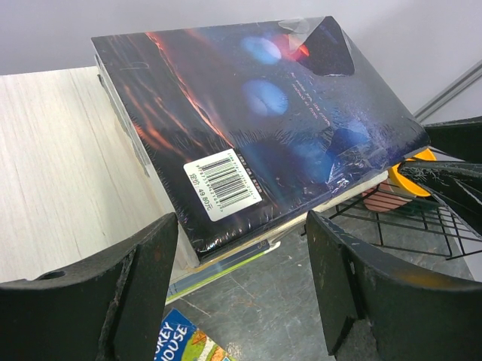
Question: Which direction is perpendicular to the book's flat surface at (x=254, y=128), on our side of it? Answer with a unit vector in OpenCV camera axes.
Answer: [0.27, -0.47, -0.84]

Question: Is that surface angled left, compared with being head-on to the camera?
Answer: no

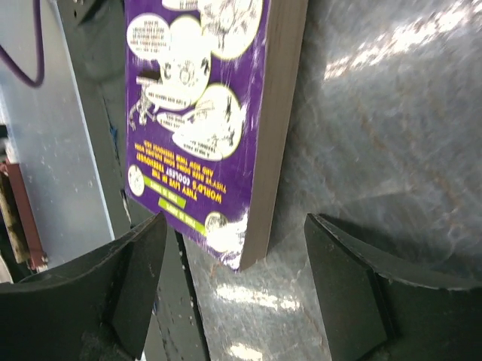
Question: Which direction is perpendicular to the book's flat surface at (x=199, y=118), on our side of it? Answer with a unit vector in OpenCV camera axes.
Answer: [-0.68, 0.17, -0.71]

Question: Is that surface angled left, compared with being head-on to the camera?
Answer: yes

